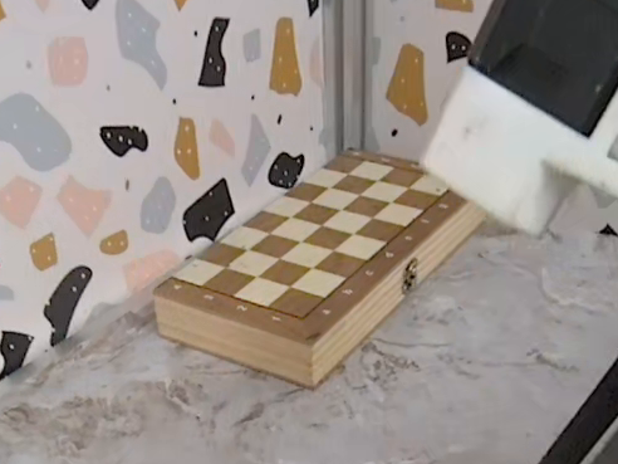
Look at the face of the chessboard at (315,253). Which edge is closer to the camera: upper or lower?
lower
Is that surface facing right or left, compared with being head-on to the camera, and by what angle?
3° left
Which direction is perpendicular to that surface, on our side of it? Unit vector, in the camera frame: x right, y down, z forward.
x=-0.03, y=-0.91, z=-0.42
